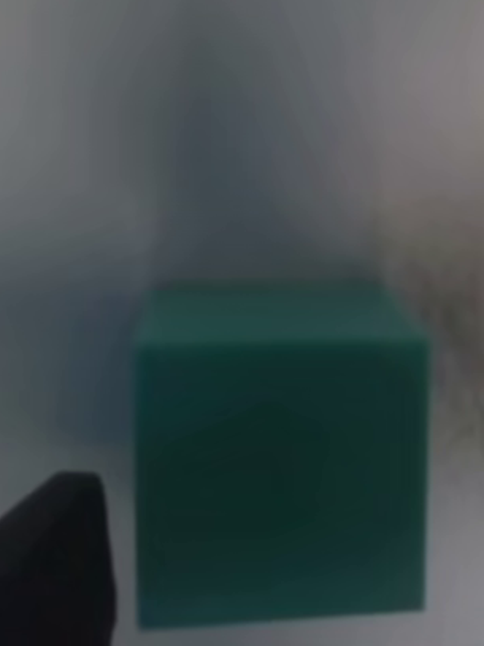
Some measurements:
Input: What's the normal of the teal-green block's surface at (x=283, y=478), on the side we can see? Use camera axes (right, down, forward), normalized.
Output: [0.06, 0.14, -0.99]
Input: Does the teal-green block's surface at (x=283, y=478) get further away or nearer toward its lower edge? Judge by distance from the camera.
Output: further away
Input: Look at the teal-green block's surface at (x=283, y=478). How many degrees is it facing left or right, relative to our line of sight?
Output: right by 6°
